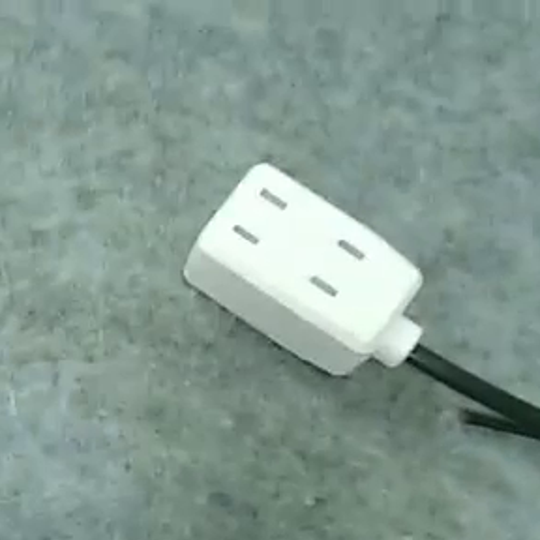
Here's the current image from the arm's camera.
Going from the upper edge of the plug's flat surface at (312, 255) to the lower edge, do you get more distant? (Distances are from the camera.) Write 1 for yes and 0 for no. 0
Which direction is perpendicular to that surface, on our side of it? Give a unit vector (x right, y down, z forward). x=0.26, y=-0.42, z=-0.87
